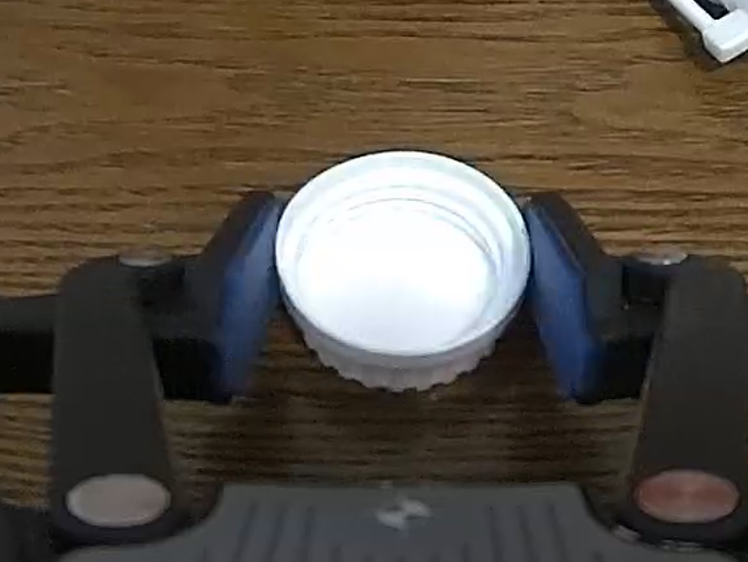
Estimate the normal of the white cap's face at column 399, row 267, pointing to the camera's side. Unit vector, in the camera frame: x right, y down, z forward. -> (-0.02, -0.44, -0.90)
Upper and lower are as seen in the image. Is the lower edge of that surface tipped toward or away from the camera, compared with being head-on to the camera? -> Toward
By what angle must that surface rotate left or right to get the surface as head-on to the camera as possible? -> 0 degrees
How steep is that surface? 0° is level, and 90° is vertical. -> 9 degrees
